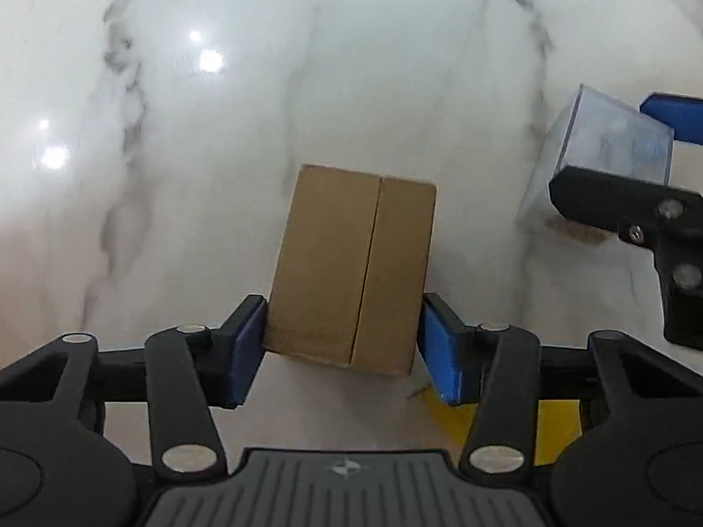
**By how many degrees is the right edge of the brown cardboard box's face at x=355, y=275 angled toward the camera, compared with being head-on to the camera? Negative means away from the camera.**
1

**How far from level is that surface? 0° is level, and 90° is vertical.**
5 degrees

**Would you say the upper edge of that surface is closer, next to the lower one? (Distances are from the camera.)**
no

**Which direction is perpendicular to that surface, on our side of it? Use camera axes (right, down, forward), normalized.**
x=-0.03, y=-0.29, z=-0.96

